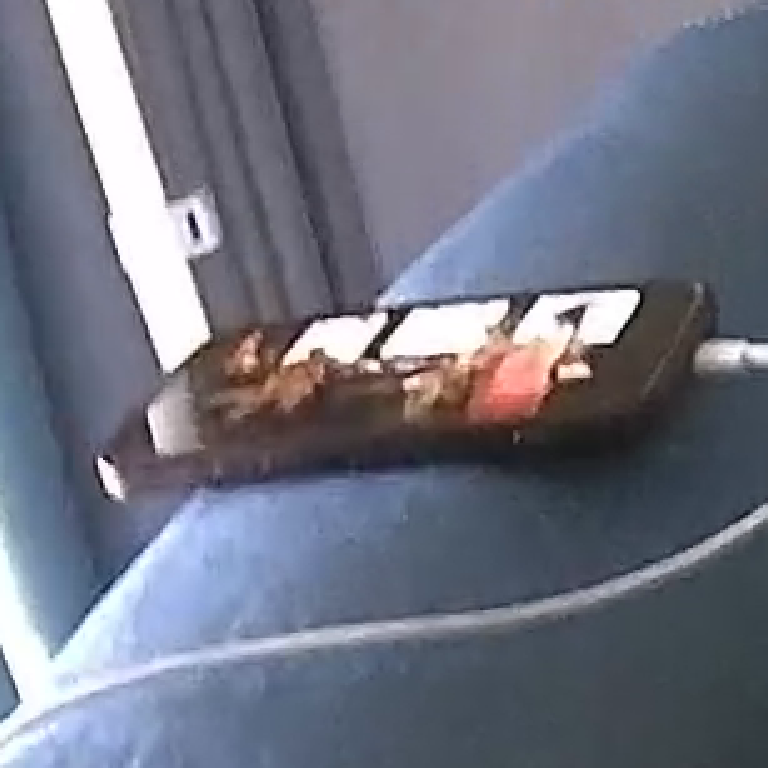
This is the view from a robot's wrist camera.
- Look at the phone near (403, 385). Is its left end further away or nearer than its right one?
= further away
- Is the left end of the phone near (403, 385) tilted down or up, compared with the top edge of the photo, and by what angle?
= down by 8°
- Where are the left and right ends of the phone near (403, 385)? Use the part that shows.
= (97, 436) and (714, 351)
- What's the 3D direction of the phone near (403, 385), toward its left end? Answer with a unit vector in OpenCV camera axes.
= [-0.92, 0.09, 0.38]
